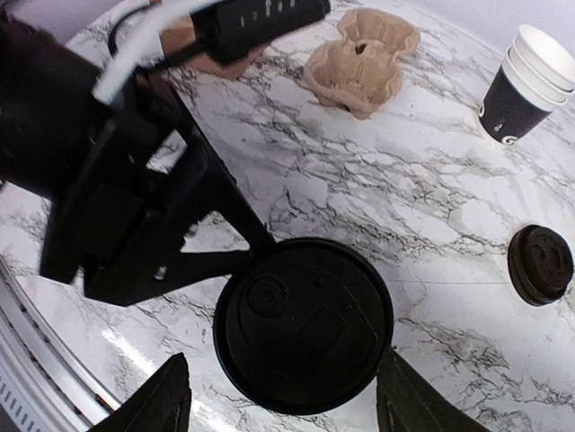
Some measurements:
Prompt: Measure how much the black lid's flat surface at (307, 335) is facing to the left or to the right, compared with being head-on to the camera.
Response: to the left by 4°

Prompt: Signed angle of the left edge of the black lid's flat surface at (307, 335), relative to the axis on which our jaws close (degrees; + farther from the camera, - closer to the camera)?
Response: 9

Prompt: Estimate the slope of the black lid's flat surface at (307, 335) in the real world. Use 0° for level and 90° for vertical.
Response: 9°

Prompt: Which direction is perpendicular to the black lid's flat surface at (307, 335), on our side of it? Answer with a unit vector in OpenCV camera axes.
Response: x=-0.13, y=-0.43, z=-0.89

